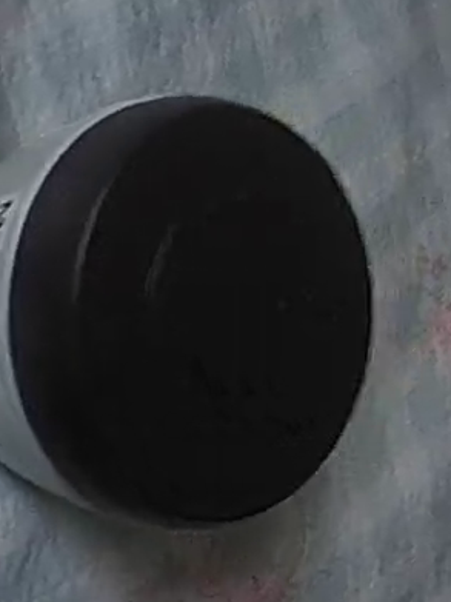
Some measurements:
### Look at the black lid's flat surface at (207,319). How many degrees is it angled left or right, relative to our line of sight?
Right by 30 degrees.

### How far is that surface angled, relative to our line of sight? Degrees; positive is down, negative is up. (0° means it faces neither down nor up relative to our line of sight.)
4

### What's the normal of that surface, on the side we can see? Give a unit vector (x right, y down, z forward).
[0.52, 0.04, -0.86]

